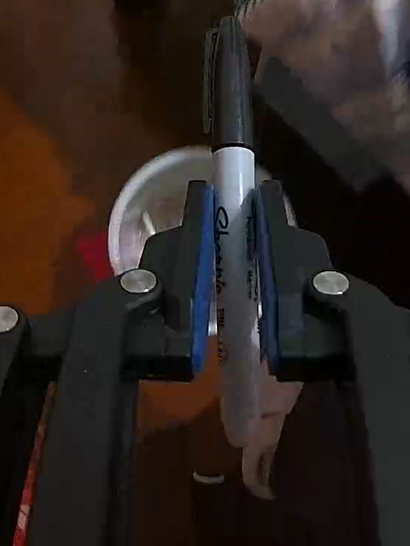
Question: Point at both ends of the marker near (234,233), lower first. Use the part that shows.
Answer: (243,445) and (226,17)

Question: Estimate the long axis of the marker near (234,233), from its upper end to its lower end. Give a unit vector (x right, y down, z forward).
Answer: x=0.02, y=1.00, z=-0.09

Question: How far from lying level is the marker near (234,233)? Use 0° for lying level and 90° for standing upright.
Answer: 6°

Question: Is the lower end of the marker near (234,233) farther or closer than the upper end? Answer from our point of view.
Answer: closer

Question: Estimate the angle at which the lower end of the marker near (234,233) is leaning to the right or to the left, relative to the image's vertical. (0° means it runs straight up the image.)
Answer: 2° to the right

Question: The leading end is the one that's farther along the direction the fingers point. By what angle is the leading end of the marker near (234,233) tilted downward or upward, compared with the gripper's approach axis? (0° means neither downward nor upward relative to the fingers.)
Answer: 45° upward

